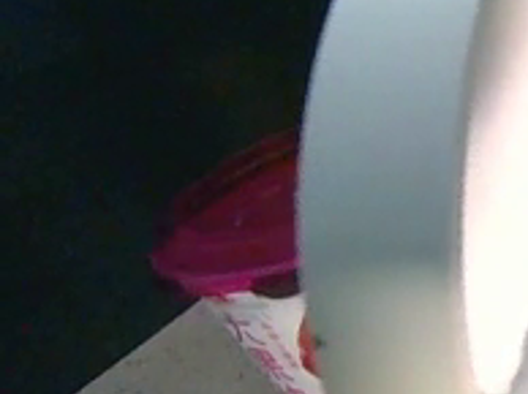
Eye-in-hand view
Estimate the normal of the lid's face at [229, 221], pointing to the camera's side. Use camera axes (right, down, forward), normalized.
(-0.55, -0.67, -0.50)
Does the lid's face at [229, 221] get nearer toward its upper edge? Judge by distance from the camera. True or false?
false
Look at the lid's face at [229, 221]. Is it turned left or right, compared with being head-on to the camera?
left
